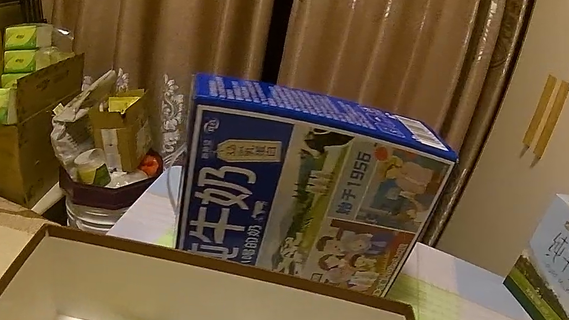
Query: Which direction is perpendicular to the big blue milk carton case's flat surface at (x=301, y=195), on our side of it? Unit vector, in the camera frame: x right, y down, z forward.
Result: [0.16, 0.44, -0.88]
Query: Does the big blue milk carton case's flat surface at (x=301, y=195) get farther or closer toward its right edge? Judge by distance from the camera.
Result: Farther
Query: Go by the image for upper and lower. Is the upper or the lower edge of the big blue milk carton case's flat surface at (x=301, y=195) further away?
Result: Lower
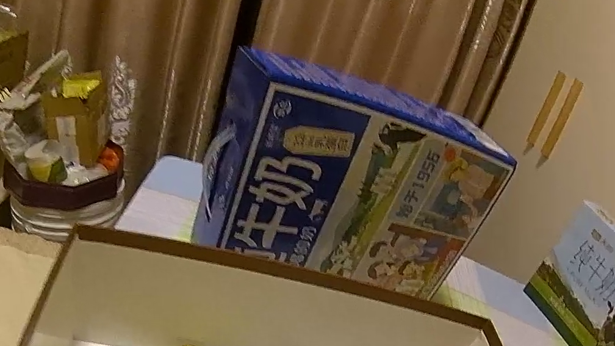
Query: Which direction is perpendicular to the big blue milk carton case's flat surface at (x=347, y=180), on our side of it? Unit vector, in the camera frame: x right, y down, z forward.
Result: [0.30, 0.49, -0.82]
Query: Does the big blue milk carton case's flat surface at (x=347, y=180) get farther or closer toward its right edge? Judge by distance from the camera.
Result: Farther
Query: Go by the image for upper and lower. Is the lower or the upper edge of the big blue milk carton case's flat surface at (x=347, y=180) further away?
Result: Lower
